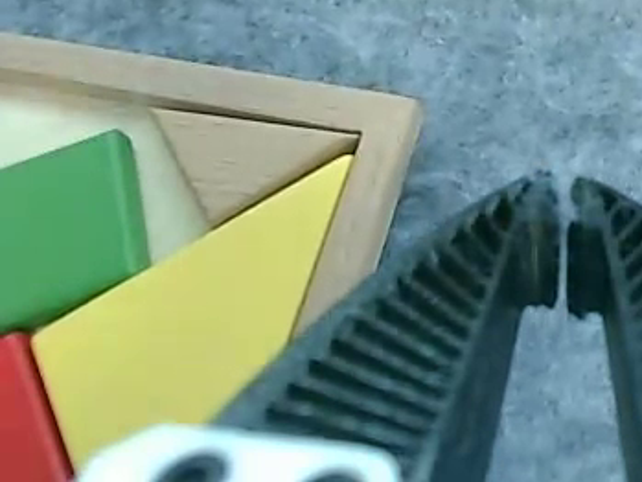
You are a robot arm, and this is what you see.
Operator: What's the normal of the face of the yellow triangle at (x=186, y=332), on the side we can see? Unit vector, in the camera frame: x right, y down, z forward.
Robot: [-0.29, -0.28, -0.92]
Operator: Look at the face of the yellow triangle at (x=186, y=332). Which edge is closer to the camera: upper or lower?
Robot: The lower edge.
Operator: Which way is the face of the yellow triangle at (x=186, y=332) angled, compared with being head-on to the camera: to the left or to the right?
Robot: To the left.
